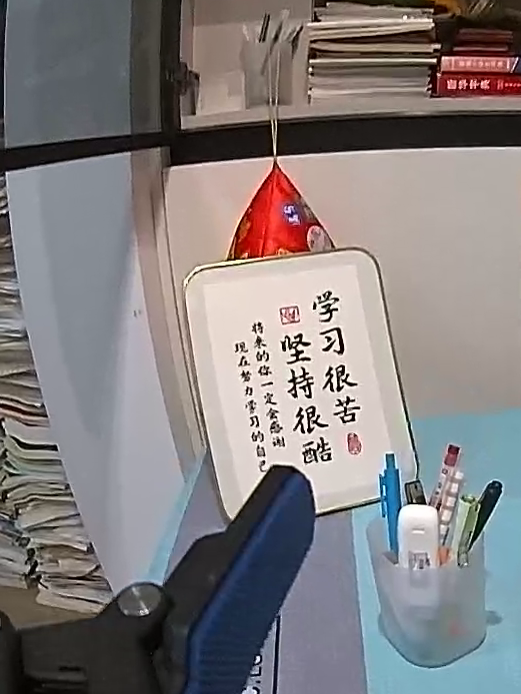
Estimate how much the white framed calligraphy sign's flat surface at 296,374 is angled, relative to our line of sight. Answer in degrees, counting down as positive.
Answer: -4
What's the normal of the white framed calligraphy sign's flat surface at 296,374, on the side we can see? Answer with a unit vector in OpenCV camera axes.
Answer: x=0.04, y=-0.12, z=-0.99
